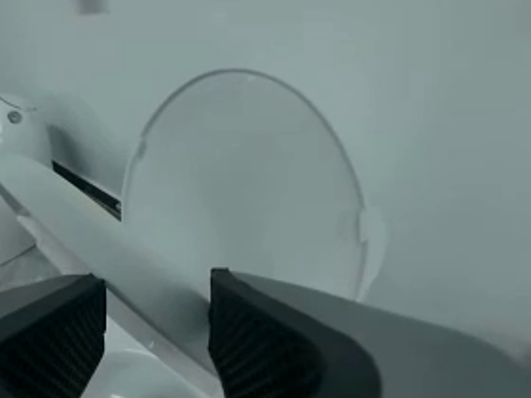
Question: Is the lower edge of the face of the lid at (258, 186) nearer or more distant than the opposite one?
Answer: more distant

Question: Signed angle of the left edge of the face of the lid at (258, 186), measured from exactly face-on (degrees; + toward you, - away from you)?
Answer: -25

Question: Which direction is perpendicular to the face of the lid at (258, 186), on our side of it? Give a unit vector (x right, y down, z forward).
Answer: (-0.37, 0.41, -0.83)

